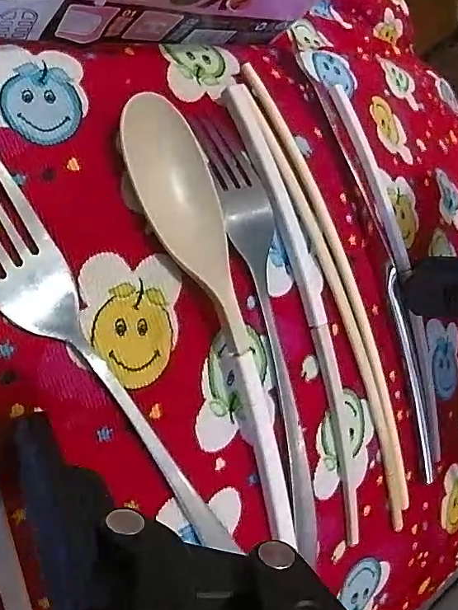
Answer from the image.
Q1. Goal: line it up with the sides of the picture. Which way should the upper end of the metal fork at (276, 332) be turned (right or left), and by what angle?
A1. turn it 12 deg right

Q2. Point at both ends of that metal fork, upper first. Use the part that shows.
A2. (208, 112) and (302, 561)

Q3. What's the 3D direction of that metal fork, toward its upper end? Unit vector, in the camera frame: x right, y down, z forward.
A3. [-0.25, -0.97, -0.03]

